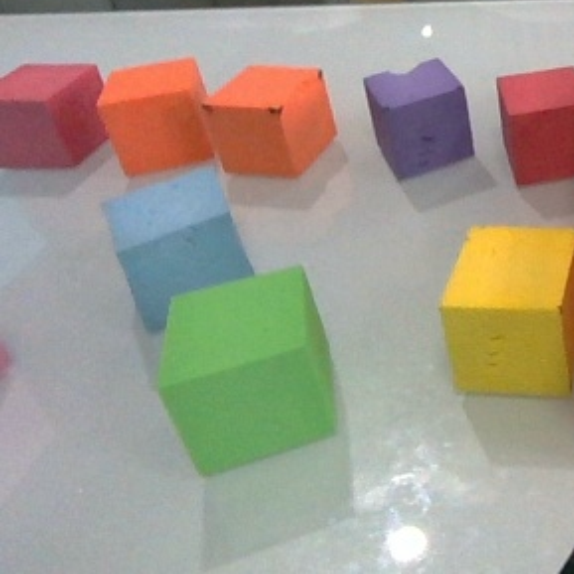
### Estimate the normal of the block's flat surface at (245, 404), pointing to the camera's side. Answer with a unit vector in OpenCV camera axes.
x=0.06, y=0.63, z=-0.78

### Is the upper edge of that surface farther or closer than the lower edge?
Closer.

